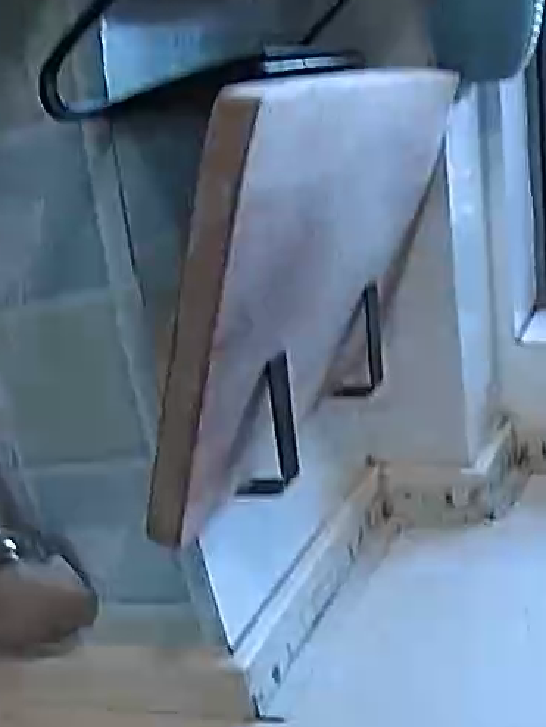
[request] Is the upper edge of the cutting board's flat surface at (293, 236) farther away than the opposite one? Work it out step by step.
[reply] Normal (right, down, forward): x=0.89, y=0.31, z=-0.33
Result: no
